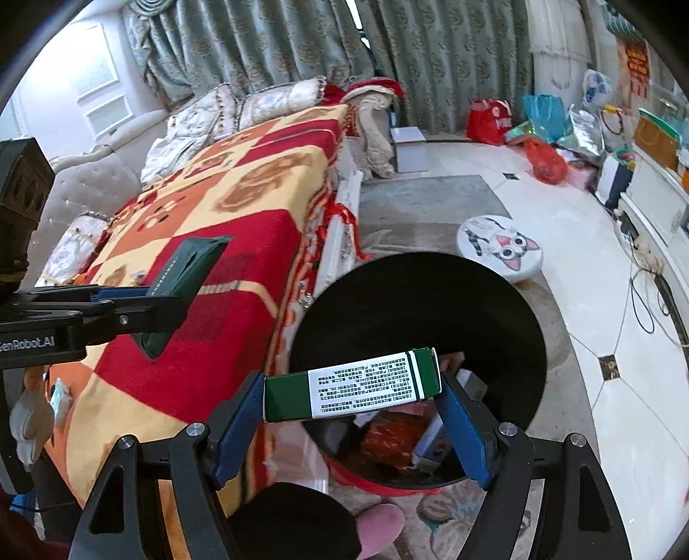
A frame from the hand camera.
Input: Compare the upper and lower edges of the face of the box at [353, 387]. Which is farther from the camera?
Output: The upper edge
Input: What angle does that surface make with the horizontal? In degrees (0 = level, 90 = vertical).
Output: 10 deg
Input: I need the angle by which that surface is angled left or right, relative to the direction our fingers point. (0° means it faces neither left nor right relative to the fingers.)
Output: Left by 13 deg
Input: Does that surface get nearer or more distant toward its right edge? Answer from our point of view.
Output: Nearer
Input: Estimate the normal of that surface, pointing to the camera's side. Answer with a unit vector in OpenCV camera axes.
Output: [-0.17, -0.54, -0.83]
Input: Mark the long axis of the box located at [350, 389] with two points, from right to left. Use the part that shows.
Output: [439, 366] and [260, 405]
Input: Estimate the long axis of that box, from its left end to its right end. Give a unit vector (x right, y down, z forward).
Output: [0.97, -0.25, -0.04]
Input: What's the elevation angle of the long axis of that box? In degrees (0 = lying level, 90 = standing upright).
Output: 1 deg
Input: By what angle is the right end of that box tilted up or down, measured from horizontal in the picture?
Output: Up by 12 deg
